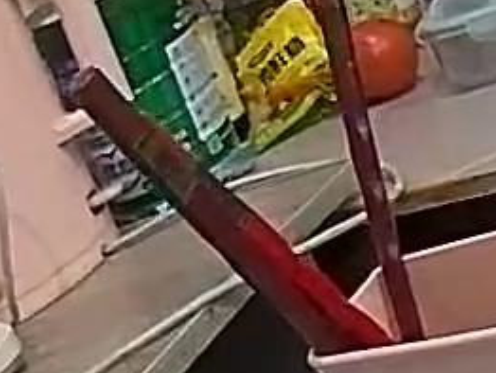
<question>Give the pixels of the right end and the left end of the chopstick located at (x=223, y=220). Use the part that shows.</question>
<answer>(x=373, y=361) and (x=78, y=79)</answer>
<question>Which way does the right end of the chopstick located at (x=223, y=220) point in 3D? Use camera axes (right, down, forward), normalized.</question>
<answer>[0.66, 0.64, 0.39]</answer>
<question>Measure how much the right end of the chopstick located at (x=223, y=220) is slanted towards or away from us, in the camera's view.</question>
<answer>24 degrees away from us.</answer>
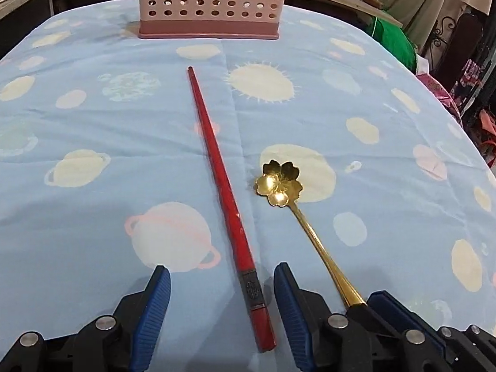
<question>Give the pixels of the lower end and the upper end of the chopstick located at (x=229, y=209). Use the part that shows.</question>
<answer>(x=269, y=351) and (x=188, y=67)</answer>
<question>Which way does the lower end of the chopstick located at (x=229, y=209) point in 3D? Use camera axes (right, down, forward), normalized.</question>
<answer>[0.27, 0.78, -0.56]</answer>
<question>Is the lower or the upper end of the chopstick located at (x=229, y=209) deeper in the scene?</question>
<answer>The upper end.</answer>
